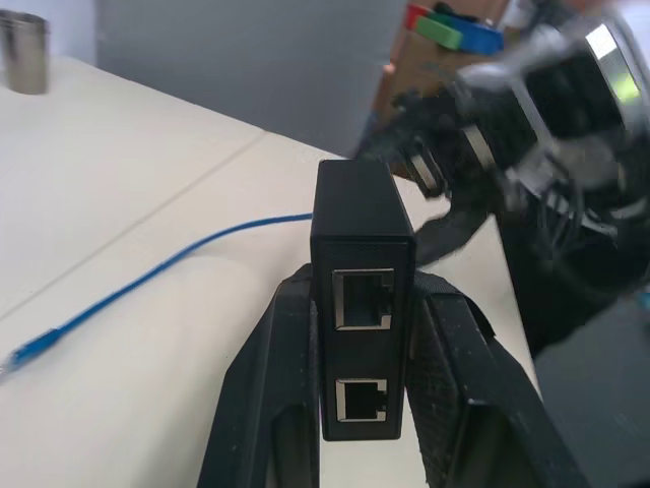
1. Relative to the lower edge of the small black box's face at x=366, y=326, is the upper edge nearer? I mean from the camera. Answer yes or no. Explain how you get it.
Normal (right, down, forward): (-0.06, 0.35, -0.94)
Result: yes
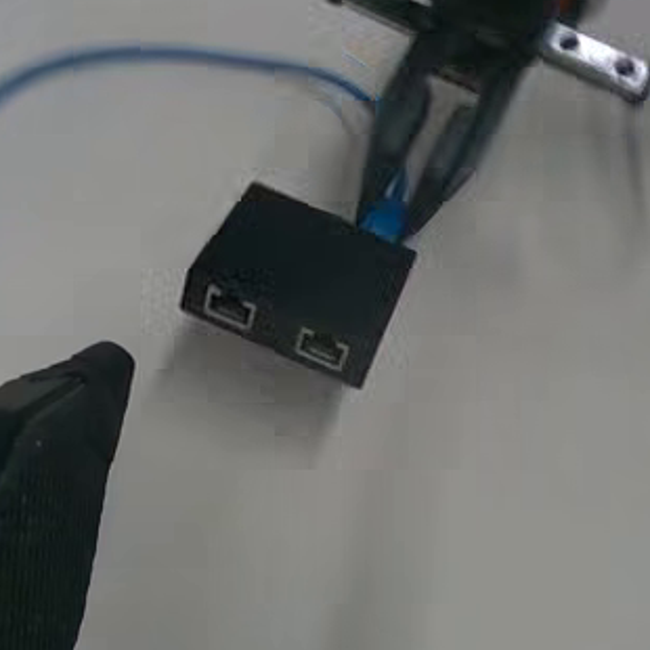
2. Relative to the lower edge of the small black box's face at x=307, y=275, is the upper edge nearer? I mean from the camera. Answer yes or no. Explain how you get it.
Normal (right, down, forward): (0.15, -0.58, -0.80)
Result: no
